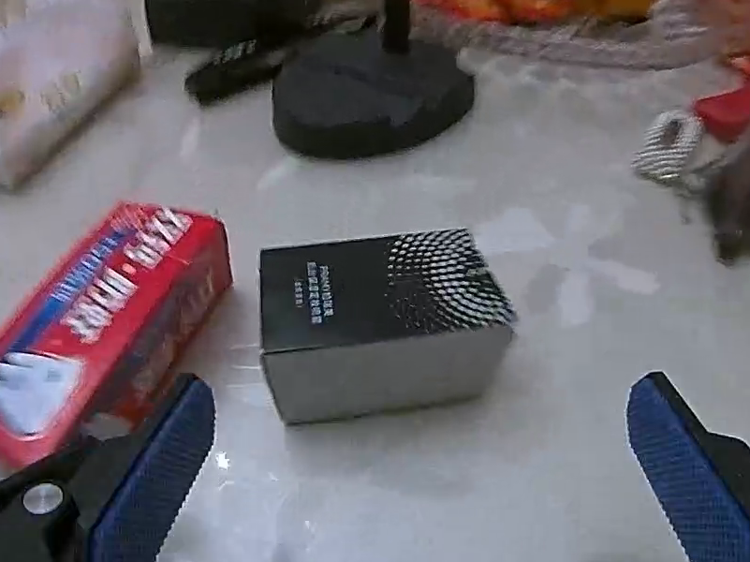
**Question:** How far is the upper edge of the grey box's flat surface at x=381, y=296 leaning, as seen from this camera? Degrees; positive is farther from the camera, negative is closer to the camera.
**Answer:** 41

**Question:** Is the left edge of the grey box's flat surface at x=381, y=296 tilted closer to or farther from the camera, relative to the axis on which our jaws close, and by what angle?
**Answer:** closer by 2 degrees

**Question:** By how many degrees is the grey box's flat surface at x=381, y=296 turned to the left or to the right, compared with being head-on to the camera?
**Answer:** left by 1 degree

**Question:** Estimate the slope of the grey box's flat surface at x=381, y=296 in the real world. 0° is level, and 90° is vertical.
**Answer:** 0 degrees

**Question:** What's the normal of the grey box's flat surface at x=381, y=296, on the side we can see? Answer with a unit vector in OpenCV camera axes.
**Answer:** [-0.02, -0.68, -0.74]

